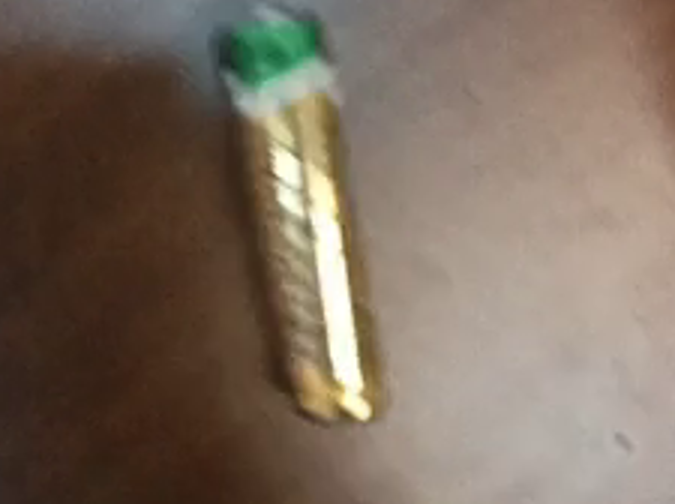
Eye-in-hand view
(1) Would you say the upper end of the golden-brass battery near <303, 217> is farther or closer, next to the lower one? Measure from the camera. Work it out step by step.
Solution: Ends: upper <271, 8>; lower <338, 427>
Axis, lower to upper (right, down, forward): [-0.15, -0.95, -0.26]
Result: Closer.
